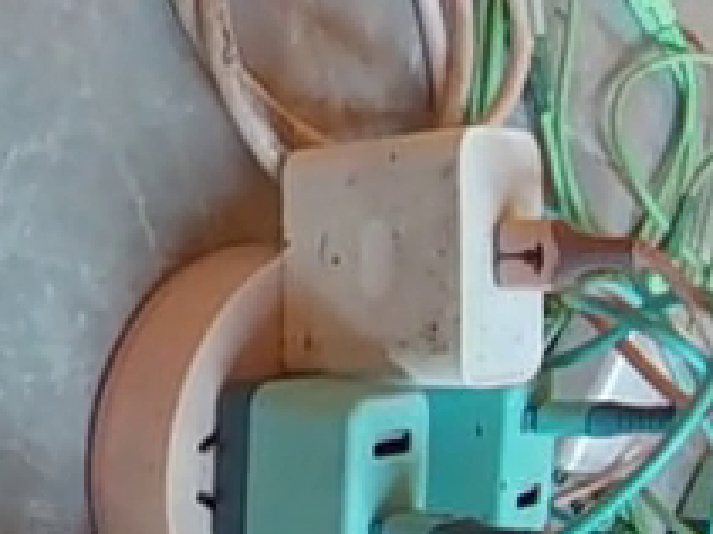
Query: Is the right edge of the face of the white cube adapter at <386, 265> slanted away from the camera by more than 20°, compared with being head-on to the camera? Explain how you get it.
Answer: Normal (right, down, forward): [-0.68, 0.02, -0.74]
Result: no
